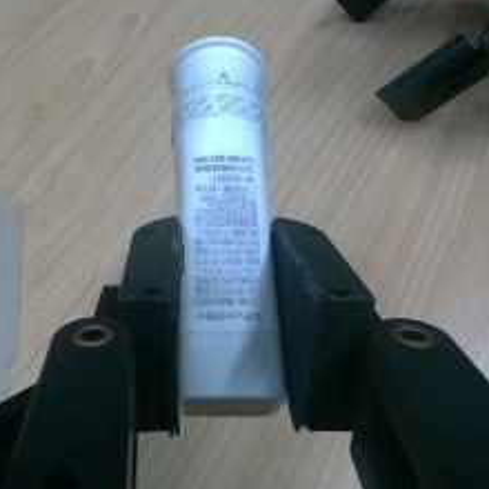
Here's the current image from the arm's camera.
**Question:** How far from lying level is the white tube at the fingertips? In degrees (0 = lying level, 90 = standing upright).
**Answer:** 10°

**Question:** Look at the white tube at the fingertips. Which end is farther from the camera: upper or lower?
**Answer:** upper

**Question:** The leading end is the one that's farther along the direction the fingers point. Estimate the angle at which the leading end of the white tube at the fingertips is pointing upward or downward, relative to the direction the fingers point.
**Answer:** 50° up

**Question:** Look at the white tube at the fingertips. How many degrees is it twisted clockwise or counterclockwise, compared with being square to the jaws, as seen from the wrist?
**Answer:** 3° CCW

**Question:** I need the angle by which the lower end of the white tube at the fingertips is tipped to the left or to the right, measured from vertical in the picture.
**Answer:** 5° right

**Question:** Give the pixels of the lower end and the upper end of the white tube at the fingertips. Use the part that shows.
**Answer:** (238, 415) and (207, 38)

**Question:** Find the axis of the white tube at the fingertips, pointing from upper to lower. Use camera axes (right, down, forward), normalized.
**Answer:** [0.09, 0.92, -0.38]

